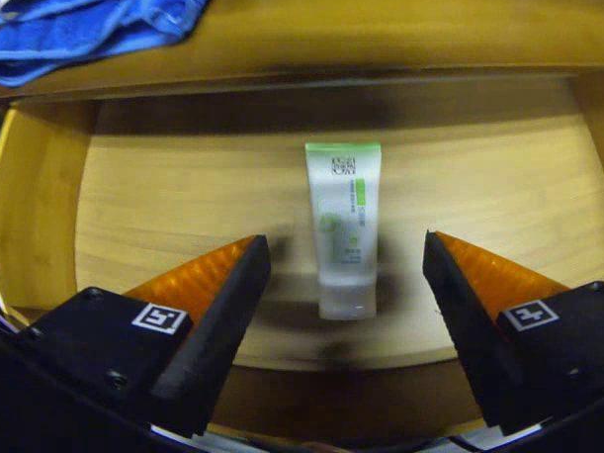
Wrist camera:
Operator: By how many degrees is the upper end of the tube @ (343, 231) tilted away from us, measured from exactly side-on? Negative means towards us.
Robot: 2
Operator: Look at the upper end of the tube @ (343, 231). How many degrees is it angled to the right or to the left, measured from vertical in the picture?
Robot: 5° left
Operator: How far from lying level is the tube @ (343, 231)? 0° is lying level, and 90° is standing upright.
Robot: 1°
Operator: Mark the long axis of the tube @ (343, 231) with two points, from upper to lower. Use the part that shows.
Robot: (335, 142) and (352, 319)
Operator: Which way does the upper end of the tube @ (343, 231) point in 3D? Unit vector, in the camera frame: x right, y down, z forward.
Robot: x=-0.05, y=-1.00, z=0.06
